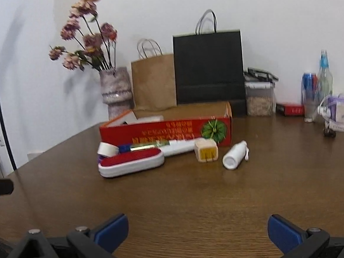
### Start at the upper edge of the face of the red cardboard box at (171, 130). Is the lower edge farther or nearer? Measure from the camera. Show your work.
Normal (right, down, forward): [-0.20, 0.27, -0.94]
Result: farther

